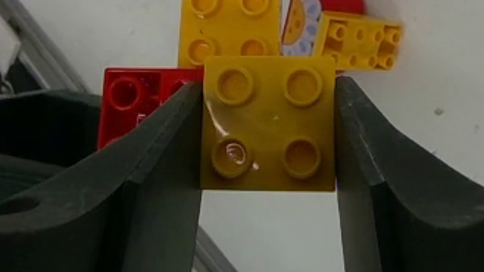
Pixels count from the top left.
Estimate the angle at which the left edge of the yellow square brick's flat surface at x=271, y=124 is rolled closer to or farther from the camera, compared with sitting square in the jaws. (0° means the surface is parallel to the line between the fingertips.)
closer to the camera by 1°
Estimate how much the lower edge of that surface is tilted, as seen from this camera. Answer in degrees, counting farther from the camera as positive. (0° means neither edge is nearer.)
-3
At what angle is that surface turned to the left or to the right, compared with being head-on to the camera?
to the left by 2°
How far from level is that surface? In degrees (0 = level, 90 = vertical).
38°
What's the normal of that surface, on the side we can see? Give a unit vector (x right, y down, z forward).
[-0.08, -0.03, -1.00]
